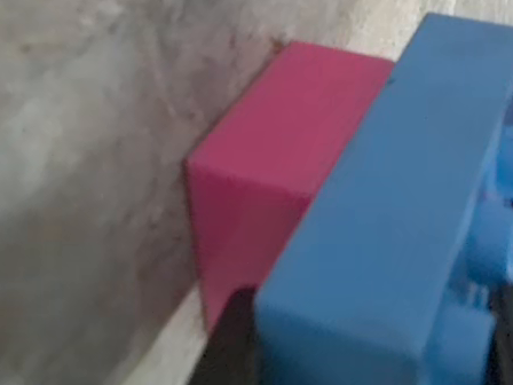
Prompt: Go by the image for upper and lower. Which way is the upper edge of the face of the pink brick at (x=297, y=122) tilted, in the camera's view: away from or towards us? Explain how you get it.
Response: Normal (right, down, forward): (-0.09, -0.74, -0.67)
Result: Away.

